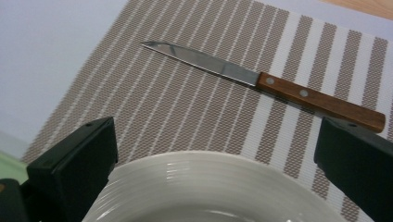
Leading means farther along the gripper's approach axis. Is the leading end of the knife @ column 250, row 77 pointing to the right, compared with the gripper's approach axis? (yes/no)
no
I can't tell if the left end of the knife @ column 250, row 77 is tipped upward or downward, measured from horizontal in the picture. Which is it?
up
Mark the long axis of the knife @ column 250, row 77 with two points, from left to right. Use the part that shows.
column 143, row 39 and column 385, row 125
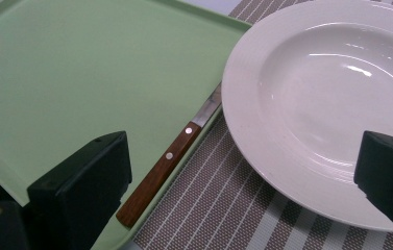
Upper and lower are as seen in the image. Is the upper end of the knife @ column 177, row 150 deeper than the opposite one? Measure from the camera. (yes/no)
yes
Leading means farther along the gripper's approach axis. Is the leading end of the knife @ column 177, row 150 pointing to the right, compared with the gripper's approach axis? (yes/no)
yes
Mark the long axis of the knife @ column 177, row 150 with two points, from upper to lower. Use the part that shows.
column 225, row 86 and column 122, row 223
